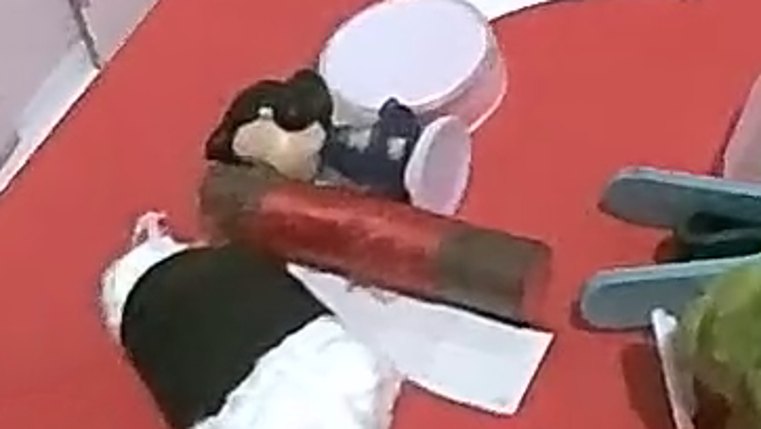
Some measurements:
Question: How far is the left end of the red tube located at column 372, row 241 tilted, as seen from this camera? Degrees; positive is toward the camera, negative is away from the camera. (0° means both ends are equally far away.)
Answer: -28

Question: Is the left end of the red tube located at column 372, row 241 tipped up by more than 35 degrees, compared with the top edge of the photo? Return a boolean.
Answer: False

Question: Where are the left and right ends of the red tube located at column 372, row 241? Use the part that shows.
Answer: column 198, row 193 and column 546, row 287

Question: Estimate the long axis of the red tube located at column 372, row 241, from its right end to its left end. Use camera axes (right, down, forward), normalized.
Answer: x=-0.86, y=-0.22, z=0.46

